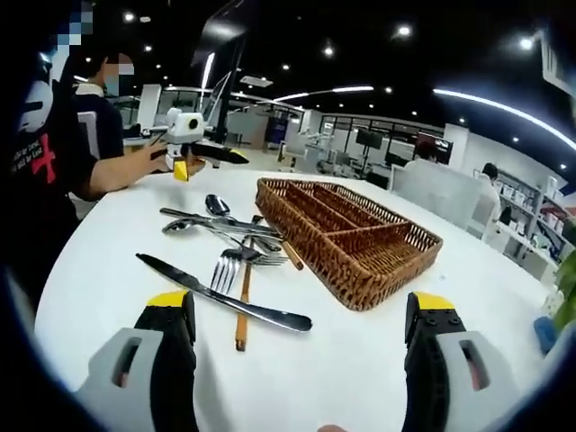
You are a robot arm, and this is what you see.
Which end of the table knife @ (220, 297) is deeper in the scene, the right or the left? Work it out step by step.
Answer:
Ends: right (311, 327); left (137, 250)
Axis, left to right (right, down, forward): x=0.95, y=0.20, z=-0.23
Result: Left
